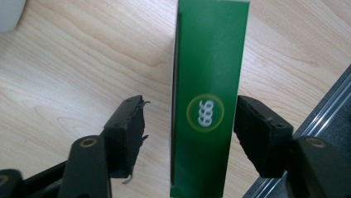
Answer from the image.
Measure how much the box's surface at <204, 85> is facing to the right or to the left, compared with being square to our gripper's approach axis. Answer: 2° right
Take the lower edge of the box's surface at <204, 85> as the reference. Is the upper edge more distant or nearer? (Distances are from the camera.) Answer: nearer
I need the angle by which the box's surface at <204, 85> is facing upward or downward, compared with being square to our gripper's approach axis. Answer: 6° up
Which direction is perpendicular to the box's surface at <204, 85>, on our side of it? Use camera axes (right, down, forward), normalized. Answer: [0.04, 0.22, -0.98]
